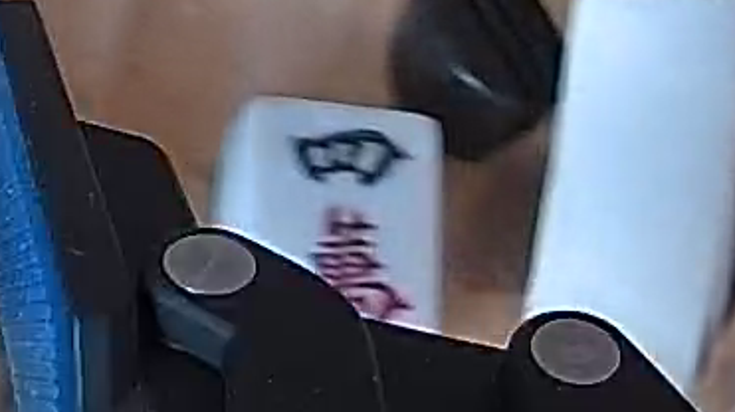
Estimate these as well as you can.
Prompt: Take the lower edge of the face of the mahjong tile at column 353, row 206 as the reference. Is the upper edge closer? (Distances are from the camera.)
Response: no

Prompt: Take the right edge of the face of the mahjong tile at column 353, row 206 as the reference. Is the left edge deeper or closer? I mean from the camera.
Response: closer

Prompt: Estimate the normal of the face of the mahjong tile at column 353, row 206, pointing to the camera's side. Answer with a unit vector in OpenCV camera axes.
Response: [0.31, -0.39, -0.87]

